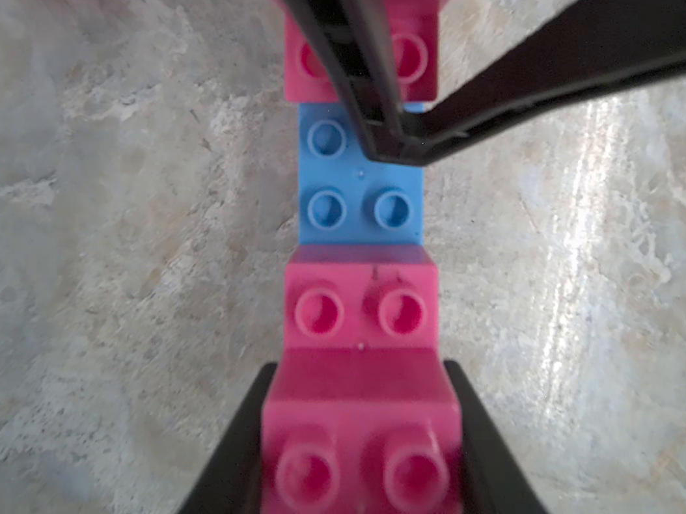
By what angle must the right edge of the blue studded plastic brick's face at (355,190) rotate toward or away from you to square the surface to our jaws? Turn it 2 degrees away from me.
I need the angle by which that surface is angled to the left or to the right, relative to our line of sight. 3 degrees left.
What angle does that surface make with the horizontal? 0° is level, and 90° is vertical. 3 degrees.
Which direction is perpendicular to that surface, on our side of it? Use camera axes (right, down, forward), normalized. [-0.08, 0.19, -0.98]
